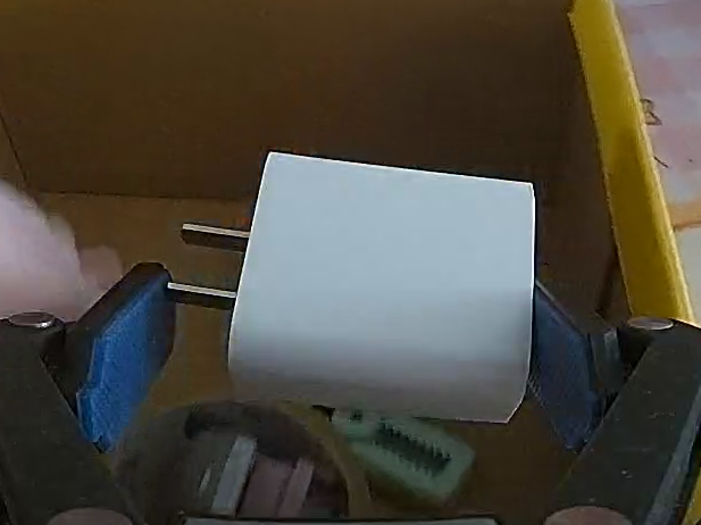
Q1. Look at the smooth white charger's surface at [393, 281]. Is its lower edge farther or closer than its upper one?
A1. closer

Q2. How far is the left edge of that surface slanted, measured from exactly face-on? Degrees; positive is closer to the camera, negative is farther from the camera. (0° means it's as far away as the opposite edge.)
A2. 7

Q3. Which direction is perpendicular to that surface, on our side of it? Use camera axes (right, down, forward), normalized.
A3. x=0.06, y=-0.46, z=-0.88

